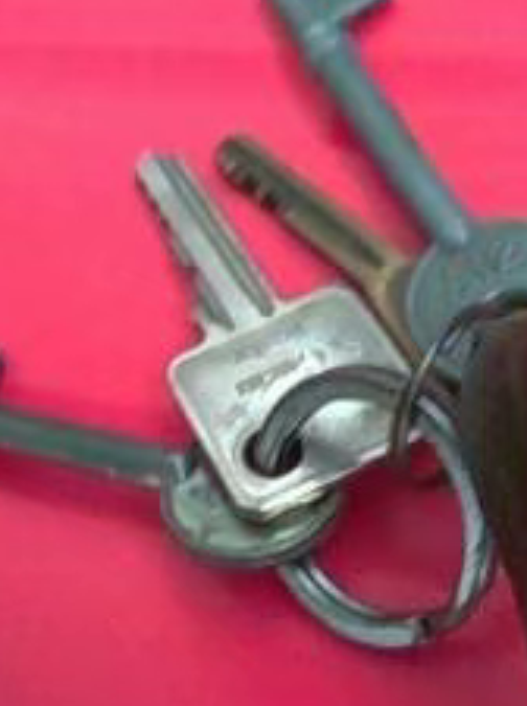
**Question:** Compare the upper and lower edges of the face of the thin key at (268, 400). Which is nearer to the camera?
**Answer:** The lower edge.

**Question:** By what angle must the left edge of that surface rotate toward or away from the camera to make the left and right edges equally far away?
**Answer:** Turn it 6° toward the camera.

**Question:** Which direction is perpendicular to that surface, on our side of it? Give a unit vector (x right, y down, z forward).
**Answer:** [-0.09, -0.53, -0.84]

